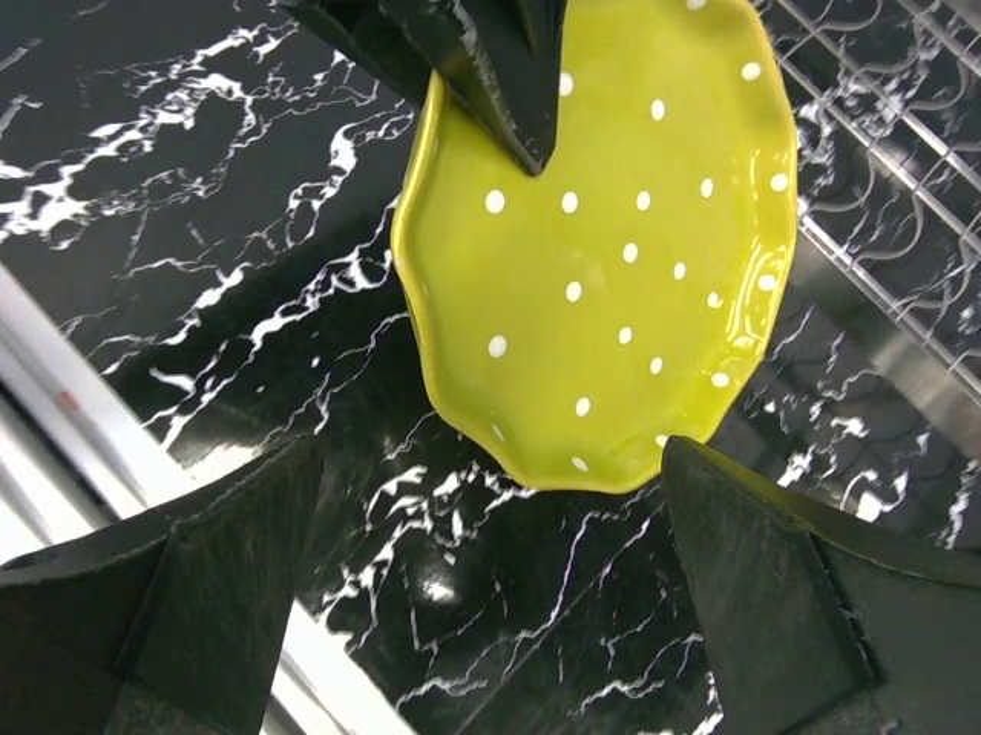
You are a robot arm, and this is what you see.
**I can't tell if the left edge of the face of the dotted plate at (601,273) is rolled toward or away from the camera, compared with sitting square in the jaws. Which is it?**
Toward.

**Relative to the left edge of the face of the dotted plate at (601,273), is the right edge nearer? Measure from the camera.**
Nope.

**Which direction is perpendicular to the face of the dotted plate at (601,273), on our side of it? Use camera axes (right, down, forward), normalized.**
[0.55, 0.21, -0.81]

